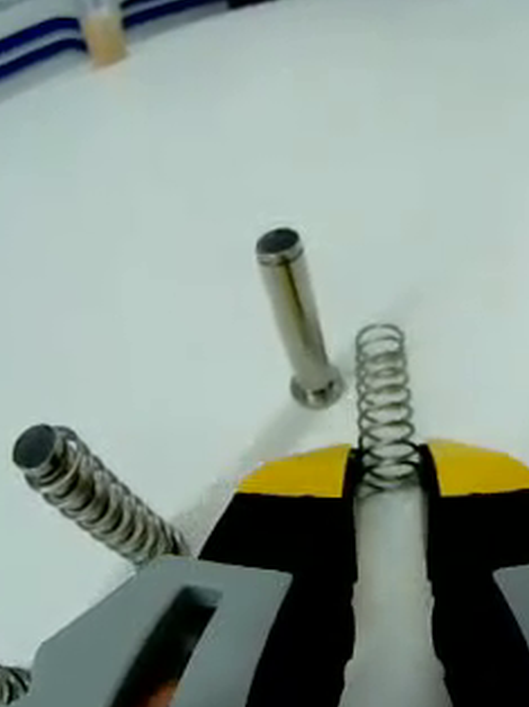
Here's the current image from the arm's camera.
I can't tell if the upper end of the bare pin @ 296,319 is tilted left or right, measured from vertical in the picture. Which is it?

Left

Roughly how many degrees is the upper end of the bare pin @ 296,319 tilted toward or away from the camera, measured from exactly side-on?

Toward by 46°

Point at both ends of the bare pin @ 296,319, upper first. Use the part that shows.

271,229 and 323,408

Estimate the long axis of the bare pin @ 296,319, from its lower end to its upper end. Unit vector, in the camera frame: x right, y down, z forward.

[-0.24, -0.64, -0.73]

